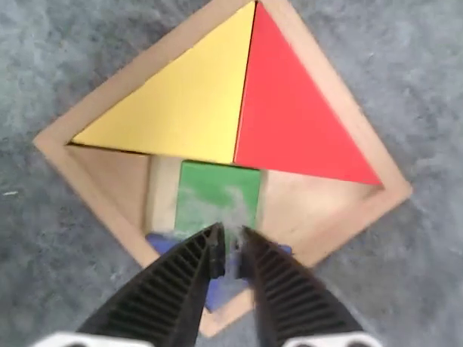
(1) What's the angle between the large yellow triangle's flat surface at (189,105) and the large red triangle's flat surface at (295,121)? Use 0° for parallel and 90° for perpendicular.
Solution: 3 deg
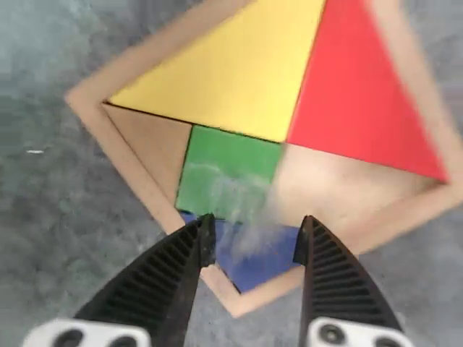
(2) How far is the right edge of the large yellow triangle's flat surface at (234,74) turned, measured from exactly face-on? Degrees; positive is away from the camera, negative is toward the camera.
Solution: 1
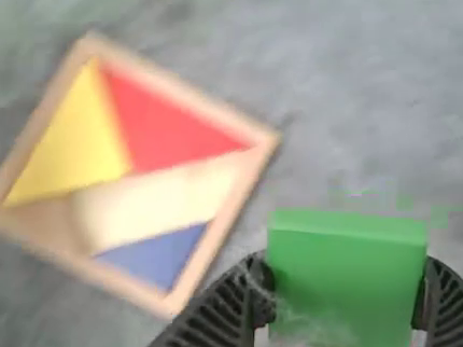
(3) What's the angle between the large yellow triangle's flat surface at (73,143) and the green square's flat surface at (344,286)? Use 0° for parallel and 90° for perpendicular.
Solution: 26 deg
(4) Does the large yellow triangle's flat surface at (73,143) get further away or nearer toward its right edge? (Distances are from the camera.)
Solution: nearer
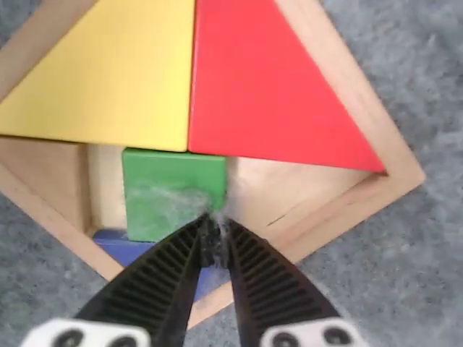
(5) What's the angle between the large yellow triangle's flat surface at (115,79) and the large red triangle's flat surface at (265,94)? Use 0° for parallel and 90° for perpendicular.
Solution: 3 deg
